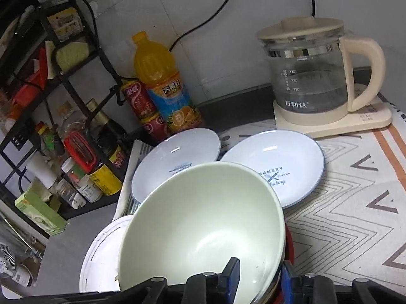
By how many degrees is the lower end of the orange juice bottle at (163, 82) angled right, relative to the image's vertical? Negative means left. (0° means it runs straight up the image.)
27
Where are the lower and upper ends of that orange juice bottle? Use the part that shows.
(189, 132) and (139, 32)
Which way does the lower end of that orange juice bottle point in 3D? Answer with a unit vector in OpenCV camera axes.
x=0.43, y=0.79, z=0.44
